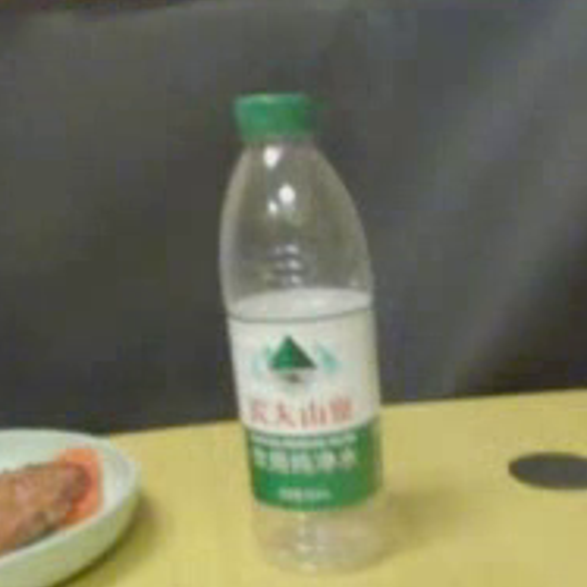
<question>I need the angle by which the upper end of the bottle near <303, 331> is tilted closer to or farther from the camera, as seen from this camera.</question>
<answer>Closer by 5°.</answer>
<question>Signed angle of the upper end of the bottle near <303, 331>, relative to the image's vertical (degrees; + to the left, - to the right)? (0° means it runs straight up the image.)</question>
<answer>5</answer>
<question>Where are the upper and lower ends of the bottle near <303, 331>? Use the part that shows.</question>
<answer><277, 93> and <320, 570></answer>
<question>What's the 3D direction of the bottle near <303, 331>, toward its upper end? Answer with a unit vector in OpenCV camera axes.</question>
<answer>[-0.07, -1.00, -0.04]</answer>
